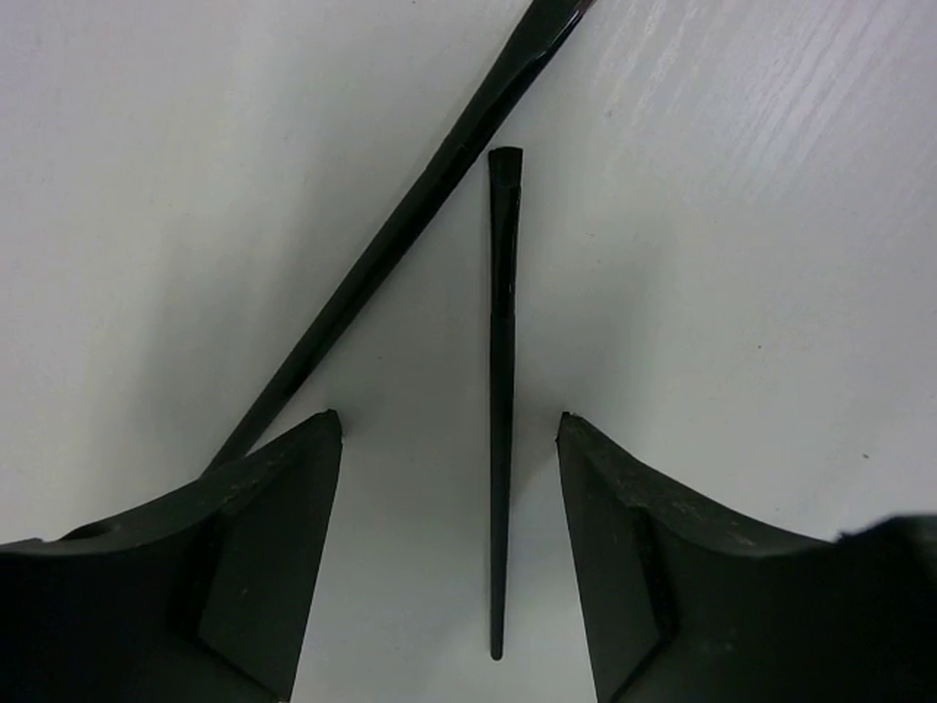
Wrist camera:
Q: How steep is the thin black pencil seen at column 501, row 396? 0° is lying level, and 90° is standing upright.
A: 0 degrees.
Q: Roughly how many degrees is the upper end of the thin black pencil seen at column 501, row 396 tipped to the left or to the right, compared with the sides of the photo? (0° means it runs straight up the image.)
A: Right by 1 degree.
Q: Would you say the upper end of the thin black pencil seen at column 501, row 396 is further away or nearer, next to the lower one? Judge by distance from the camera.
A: Nearer.
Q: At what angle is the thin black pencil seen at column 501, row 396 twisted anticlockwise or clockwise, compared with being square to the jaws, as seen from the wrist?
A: 0 degrees.
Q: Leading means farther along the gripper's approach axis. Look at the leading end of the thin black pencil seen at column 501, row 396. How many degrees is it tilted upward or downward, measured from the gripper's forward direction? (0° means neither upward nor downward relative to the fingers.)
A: Up by 67 degrees.
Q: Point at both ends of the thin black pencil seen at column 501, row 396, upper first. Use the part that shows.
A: column 504, row 148 and column 497, row 659
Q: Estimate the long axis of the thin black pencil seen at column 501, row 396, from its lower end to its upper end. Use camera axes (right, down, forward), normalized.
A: x=-0.02, y=-0.89, z=-0.46
